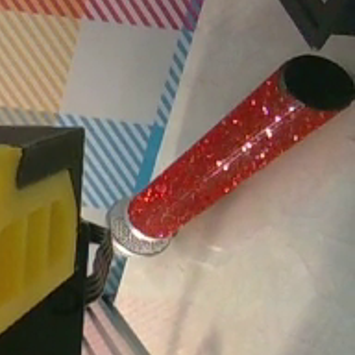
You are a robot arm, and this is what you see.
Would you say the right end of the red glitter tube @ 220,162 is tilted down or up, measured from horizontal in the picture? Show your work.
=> Ends: right 339,65; left 118,246
Result: up
